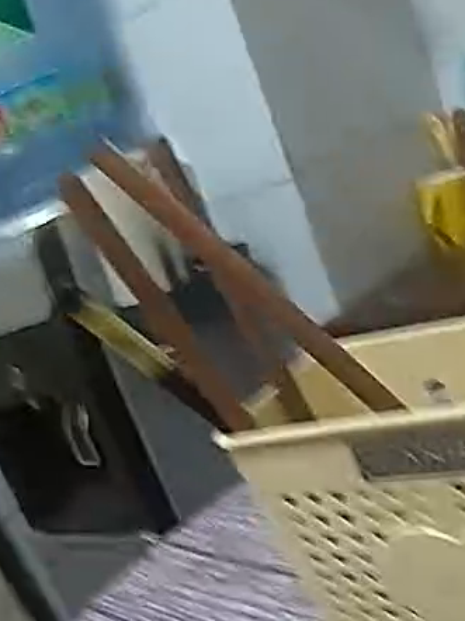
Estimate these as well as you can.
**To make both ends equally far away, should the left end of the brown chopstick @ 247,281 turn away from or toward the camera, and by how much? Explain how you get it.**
Ends: left 96,149; right 397,416
Axis, right to left (right, down, forward): (-0.74, -0.66, 0.11)
Result: Turn it 7 degrees toward the camera

